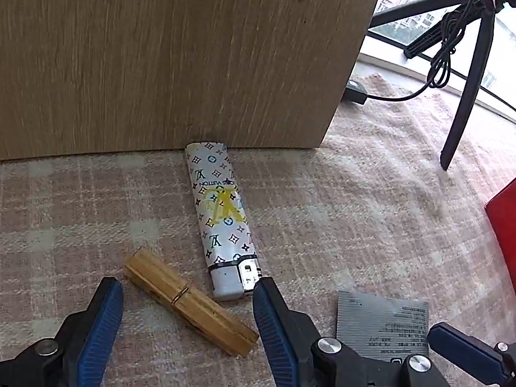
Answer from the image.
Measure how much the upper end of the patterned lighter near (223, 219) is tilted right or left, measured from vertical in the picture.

left by 12°

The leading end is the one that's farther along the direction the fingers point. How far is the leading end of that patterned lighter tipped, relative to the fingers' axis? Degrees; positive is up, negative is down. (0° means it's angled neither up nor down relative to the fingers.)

45

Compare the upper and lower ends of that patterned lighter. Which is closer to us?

lower

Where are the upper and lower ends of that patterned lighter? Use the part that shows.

(206, 140) and (238, 297)

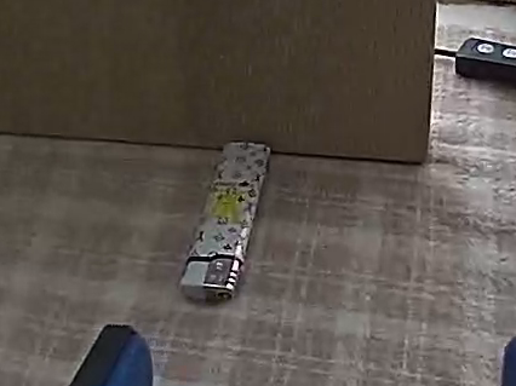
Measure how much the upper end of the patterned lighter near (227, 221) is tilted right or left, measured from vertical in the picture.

right by 15°

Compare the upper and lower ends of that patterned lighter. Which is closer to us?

lower

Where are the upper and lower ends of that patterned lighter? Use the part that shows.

(249, 140) and (205, 302)

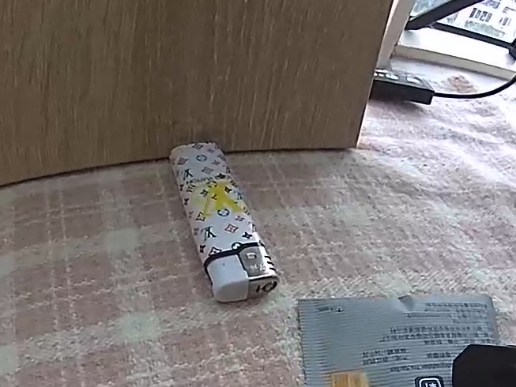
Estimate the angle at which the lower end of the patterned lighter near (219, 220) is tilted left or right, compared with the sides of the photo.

right by 19°

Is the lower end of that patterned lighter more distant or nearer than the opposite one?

nearer

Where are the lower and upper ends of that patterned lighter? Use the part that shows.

(248, 300) and (192, 140)

